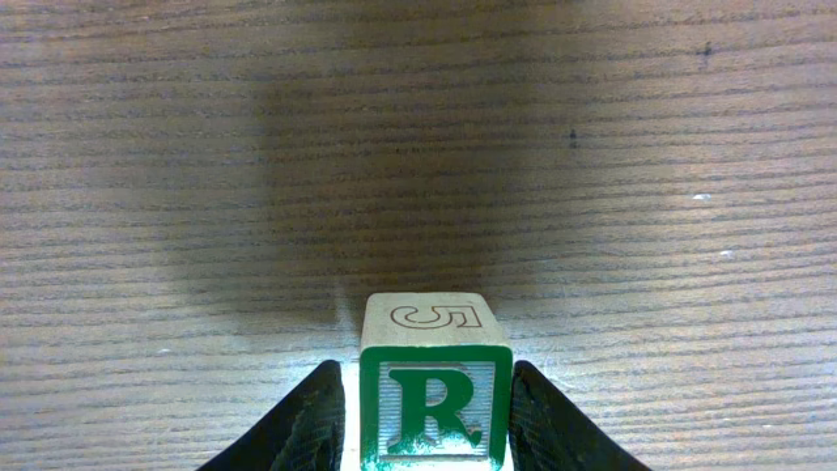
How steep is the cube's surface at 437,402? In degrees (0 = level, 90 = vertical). 6°
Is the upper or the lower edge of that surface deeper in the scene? lower
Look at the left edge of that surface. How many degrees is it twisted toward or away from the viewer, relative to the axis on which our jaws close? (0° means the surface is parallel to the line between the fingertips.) 4° toward
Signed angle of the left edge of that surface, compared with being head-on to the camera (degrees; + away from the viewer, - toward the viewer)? -6
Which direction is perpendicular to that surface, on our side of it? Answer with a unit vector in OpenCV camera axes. (0.06, 0.11, -0.99)
